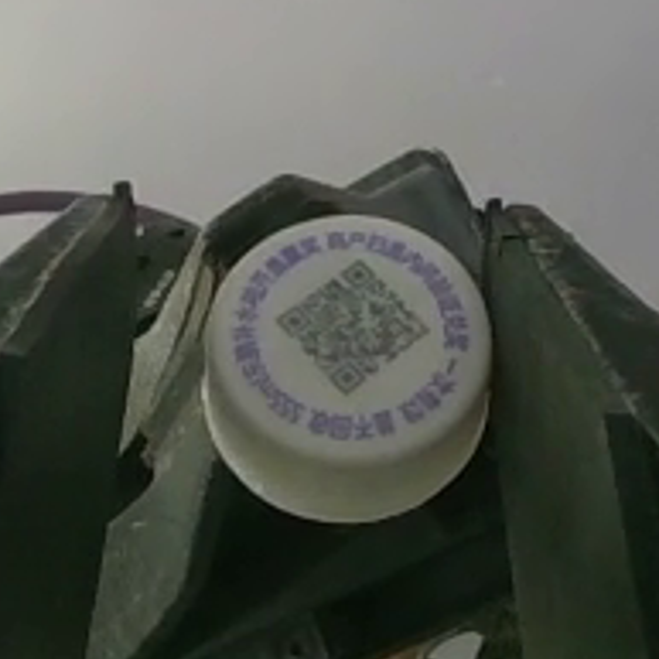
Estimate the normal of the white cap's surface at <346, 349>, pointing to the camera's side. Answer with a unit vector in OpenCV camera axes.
x=-0.06, y=-0.44, z=-0.89
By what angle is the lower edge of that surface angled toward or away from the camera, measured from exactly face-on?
26° toward the camera.
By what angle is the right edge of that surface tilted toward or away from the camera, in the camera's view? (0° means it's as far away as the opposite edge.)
3° toward the camera.
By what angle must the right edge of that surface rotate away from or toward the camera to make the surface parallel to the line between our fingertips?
Turn it 4° away from the camera.
